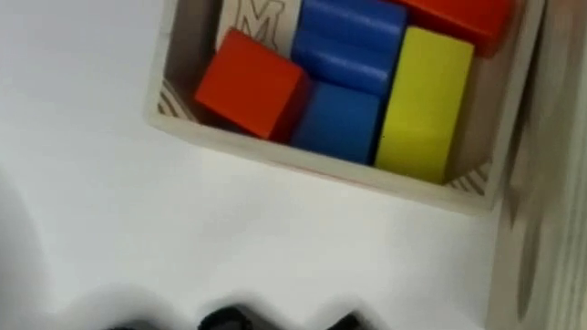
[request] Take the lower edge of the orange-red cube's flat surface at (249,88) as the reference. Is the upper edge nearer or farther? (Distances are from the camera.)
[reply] Farther.
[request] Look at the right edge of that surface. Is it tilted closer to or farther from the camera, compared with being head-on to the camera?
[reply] Closer to the camera.
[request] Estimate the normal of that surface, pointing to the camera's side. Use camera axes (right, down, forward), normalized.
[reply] x=-0.14, y=-0.16, z=-0.98
